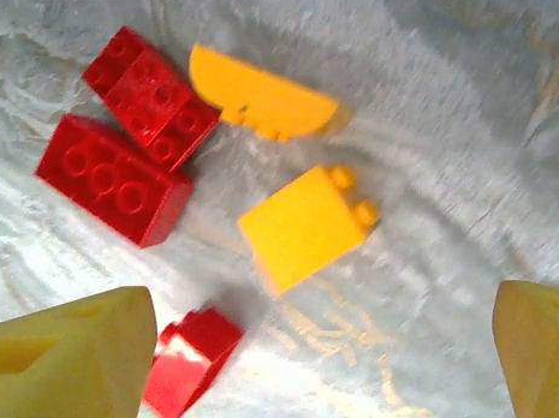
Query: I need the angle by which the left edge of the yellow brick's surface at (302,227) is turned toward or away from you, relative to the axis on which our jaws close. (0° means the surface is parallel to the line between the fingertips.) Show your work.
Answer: Normal (right, down, forward): [-0.31, 0.08, -0.95]
Line between the fingertips: [1.00, -0.01, -0.09]
Result: away by 13°
